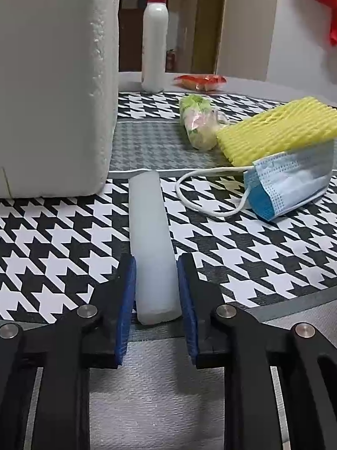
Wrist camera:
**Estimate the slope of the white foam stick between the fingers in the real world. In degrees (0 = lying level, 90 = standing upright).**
0°

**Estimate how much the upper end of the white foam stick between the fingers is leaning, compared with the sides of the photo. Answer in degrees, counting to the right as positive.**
-7

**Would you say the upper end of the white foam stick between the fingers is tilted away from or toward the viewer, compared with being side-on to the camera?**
away

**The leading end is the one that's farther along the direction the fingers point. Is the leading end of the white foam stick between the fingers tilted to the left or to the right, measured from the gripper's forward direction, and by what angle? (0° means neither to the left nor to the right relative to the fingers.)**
left by 6°

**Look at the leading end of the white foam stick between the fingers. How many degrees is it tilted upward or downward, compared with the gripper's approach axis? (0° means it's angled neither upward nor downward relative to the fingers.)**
up by 22°

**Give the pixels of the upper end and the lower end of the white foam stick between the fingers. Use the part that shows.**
(142, 172) and (162, 323)

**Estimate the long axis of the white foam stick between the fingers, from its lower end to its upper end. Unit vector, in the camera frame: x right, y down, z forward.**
(-0.14, -0.70, 0.70)

